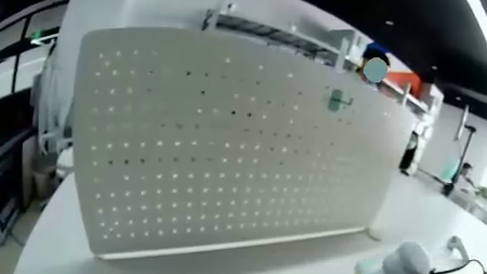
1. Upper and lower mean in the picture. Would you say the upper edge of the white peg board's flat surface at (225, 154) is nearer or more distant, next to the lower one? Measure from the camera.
nearer
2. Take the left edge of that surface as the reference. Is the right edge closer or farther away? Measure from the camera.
farther away
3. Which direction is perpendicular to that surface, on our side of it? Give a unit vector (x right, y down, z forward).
x=0.32, y=0.25, z=-0.91
